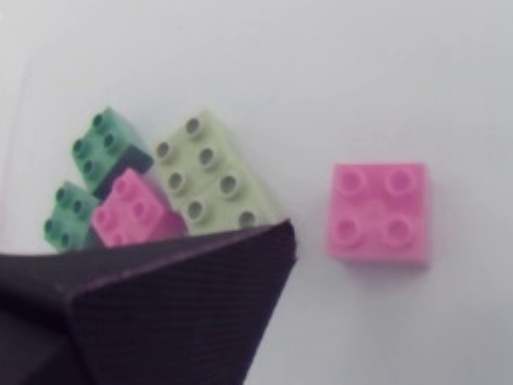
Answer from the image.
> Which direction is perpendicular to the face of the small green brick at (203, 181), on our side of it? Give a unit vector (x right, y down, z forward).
x=-0.45, y=-0.30, z=-0.84
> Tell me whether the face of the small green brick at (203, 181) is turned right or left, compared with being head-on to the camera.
Left
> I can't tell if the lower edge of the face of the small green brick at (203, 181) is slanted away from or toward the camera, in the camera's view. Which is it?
Toward the camera
